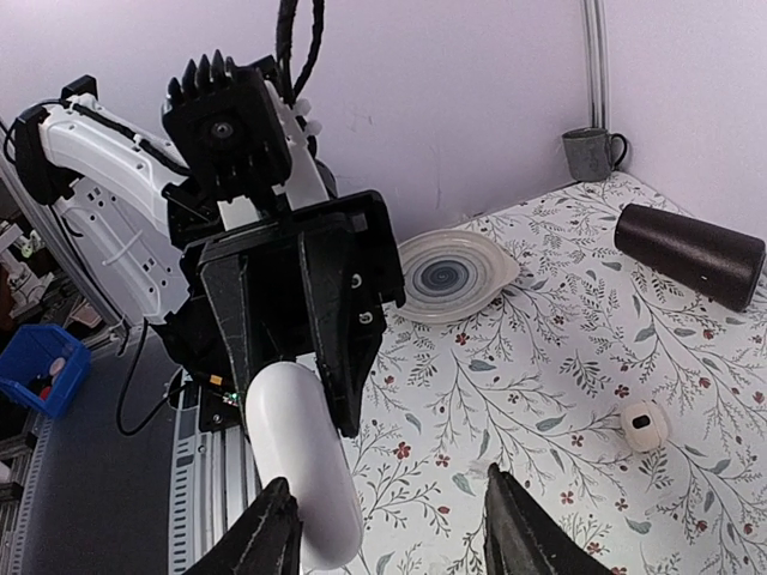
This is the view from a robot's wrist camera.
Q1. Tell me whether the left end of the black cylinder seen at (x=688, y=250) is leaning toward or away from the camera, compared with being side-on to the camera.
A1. away from the camera

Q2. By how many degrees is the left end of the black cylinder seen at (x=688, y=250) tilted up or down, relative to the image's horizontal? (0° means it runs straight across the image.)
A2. 23° up

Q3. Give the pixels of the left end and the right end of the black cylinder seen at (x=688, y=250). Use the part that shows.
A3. (x=617, y=222) and (x=757, y=282)

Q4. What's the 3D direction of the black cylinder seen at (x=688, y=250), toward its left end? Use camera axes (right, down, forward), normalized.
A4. [-0.50, -0.40, 0.77]

